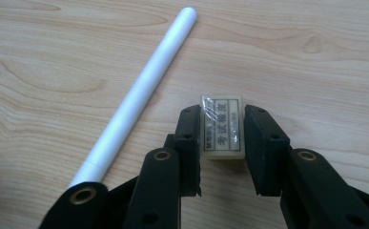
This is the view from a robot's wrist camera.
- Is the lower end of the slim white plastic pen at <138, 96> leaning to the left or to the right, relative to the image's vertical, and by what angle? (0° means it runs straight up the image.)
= 32 degrees to the left
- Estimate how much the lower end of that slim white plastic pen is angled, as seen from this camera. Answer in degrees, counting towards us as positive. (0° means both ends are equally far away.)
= 17
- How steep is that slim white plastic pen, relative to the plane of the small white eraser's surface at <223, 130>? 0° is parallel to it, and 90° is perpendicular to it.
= 5 degrees
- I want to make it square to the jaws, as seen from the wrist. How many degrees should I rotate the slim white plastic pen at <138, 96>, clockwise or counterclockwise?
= turn it 30 degrees counterclockwise
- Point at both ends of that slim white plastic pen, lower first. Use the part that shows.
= <79, 191> and <193, 8>
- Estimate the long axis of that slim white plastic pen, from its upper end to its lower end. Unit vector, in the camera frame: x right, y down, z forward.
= [-0.45, 0.85, -0.27]
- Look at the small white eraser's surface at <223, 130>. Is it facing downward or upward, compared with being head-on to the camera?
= upward
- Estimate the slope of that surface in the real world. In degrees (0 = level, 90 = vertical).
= 8 degrees
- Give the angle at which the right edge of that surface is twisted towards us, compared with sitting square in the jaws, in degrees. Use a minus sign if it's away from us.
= 3
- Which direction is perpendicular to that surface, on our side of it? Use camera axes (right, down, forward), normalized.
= [-0.12, -0.27, -0.96]
